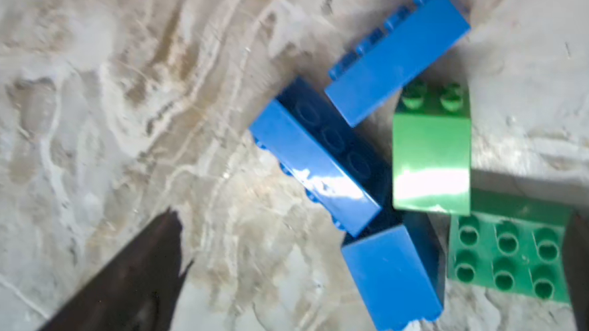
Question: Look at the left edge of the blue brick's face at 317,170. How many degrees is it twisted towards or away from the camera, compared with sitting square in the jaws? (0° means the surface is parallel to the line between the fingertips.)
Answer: away from the camera by 12°

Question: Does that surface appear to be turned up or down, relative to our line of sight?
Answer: down

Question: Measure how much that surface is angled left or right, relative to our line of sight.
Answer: left by 20°

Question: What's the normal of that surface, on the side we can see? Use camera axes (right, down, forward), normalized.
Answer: [-0.35, 0.44, -0.83]

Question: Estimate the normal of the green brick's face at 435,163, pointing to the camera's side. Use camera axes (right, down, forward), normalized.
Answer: [-0.34, 0.43, -0.84]

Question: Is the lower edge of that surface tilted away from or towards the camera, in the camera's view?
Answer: away from the camera

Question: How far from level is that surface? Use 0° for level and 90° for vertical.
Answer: 0°

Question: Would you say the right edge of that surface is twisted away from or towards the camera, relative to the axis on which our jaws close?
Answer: towards the camera

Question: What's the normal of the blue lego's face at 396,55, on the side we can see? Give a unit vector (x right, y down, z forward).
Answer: [-0.34, 0.44, -0.83]

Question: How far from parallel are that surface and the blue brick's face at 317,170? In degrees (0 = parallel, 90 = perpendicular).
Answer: 1°

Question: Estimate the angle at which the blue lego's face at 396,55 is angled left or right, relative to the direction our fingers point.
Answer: left by 12°

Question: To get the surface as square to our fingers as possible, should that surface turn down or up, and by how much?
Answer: turn it down by 21°

